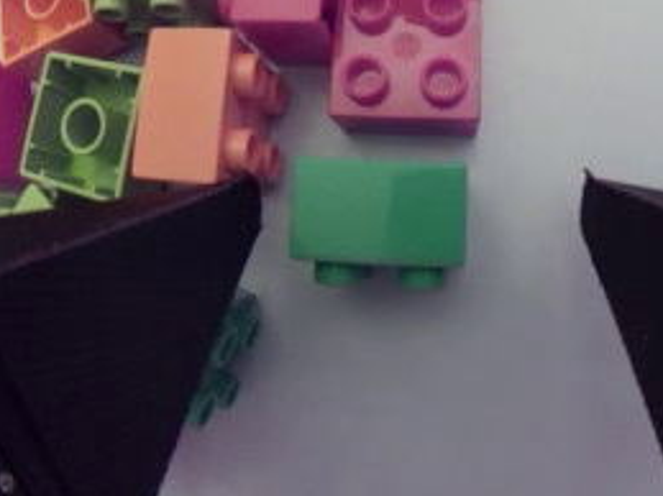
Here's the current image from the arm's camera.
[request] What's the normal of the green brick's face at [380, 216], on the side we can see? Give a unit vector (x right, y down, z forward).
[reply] x=-0.20, y=0.03, z=-0.98
